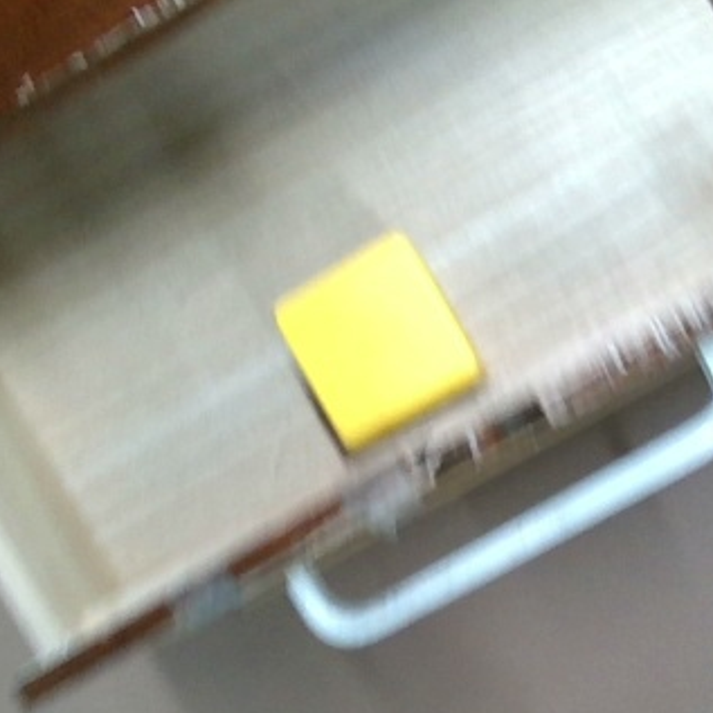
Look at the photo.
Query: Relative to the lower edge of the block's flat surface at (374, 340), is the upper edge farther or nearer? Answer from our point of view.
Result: Farther.
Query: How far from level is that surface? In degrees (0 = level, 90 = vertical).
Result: 5 degrees.
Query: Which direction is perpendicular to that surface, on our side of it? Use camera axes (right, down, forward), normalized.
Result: x=-0.20, y=-0.20, z=-0.96
